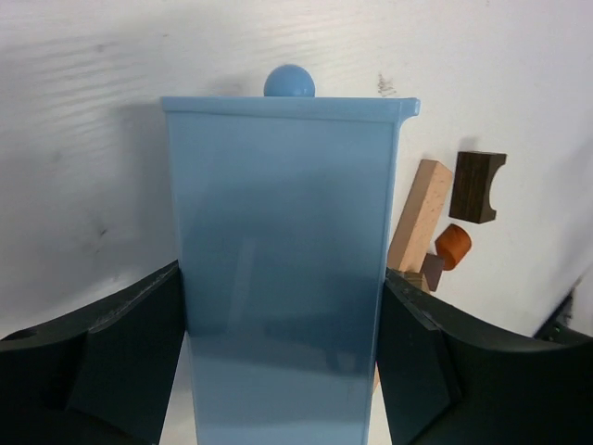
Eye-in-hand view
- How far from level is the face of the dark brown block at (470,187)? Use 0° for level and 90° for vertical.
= 85 degrees.
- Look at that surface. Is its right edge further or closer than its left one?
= Closer.
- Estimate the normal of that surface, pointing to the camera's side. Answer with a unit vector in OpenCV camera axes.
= [-0.74, 0.13, -0.66]
